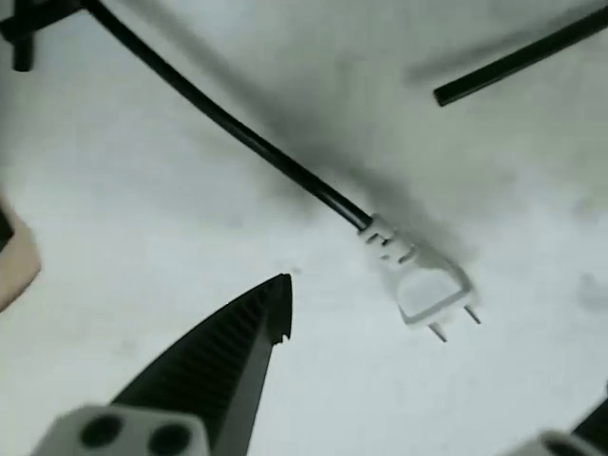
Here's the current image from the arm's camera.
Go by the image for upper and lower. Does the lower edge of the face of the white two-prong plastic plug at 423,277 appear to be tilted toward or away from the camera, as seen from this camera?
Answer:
Away.
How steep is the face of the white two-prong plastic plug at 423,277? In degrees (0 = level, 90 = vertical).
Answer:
0 degrees.
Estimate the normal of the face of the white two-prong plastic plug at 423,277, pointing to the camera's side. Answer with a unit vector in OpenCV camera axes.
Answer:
x=-0.02, y=0.47, z=-0.88
